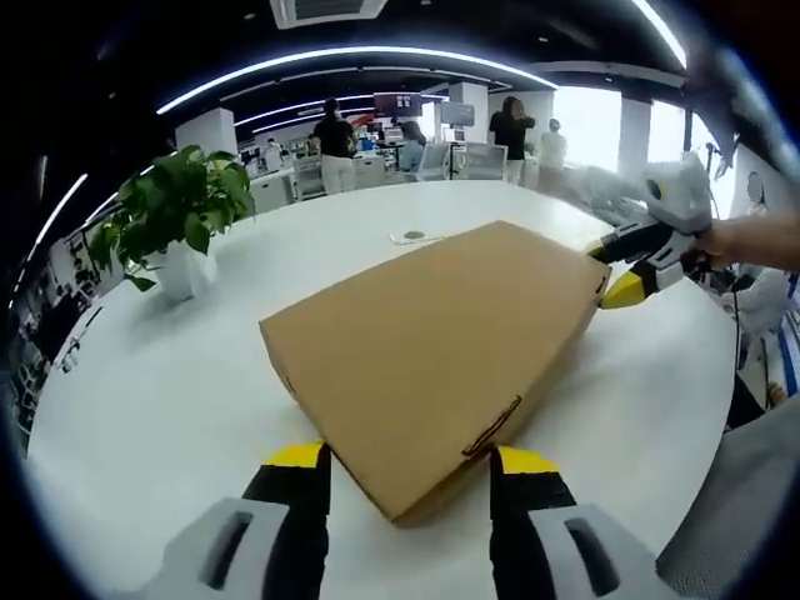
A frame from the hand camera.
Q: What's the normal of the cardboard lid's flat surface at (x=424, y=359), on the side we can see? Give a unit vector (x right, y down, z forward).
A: (-0.04, -0.80, -0.60)
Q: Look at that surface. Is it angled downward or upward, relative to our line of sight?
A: Upward.
